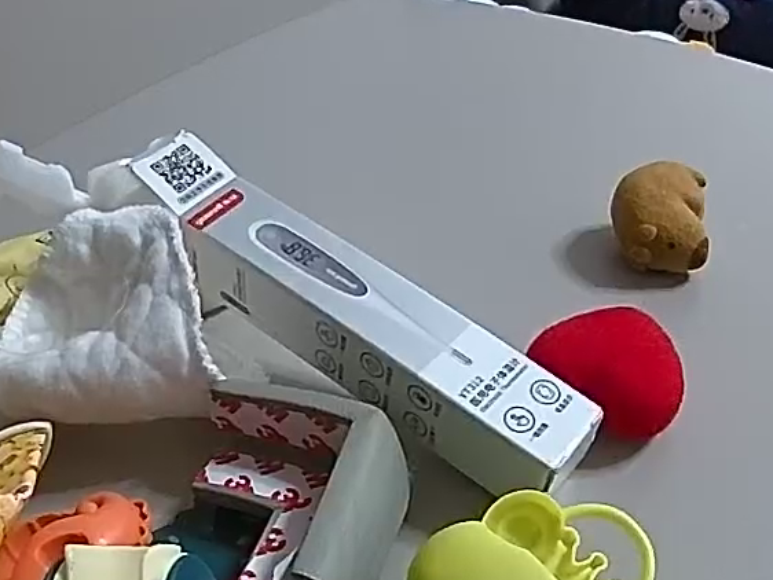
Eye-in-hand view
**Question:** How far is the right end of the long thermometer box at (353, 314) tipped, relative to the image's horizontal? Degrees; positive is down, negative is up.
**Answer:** 36

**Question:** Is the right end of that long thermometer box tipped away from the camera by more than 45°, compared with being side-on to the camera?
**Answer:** No

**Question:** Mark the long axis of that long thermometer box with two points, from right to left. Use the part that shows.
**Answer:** (570, 474) and (132, 160)

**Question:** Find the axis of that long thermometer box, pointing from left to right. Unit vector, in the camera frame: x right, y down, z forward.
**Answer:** x=0.75, y=0.52, z=-0.41

